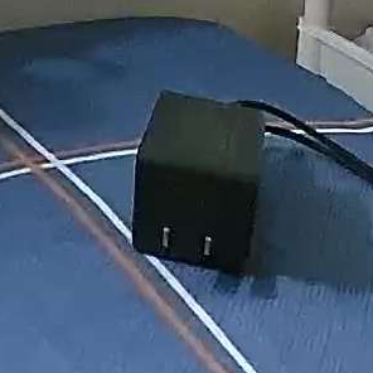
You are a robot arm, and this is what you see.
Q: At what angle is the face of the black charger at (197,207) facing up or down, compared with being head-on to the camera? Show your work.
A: Normal (right, down, forward): (-0.09, 0.43, -0.90)
Result: 27 degrees down.
